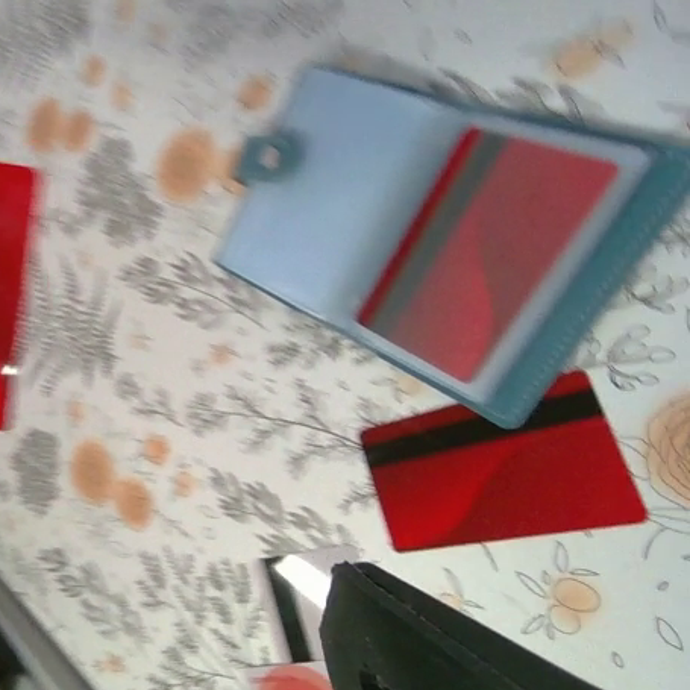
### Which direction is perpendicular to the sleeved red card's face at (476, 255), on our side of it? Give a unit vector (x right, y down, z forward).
x=-0.45, y=-0.07, z=-0.89

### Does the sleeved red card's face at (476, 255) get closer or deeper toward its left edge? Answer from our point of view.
Deeper.

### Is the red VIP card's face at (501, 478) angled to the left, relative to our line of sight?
Yes.

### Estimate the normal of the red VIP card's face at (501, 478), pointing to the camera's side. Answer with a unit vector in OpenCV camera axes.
x=-0.45, y=-0.06, z=-0.89

